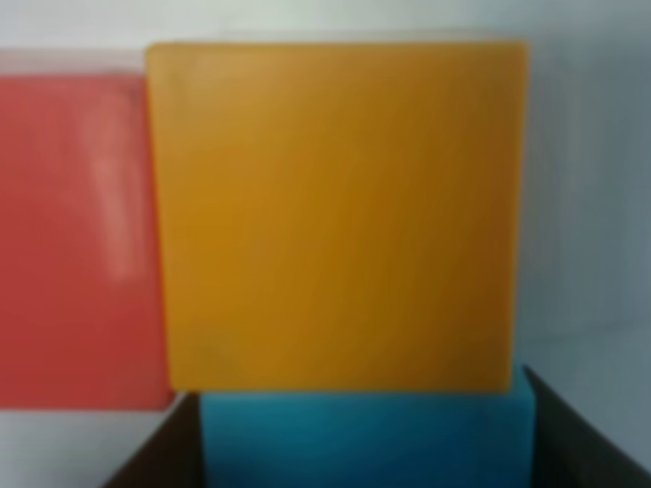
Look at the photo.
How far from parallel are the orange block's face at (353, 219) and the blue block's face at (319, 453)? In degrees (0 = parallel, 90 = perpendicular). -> 6°
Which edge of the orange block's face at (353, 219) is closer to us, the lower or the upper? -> upper
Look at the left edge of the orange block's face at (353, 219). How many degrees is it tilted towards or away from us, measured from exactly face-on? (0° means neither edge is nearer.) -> 0°
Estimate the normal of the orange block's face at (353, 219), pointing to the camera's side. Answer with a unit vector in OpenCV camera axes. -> [-0.03, 0.28, -0.96]
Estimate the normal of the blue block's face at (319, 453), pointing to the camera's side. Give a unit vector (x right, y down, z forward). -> [-0.04, 0.38, -0.92]
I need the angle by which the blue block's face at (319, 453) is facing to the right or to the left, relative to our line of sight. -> left by 4°
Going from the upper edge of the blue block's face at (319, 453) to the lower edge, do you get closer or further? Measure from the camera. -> further
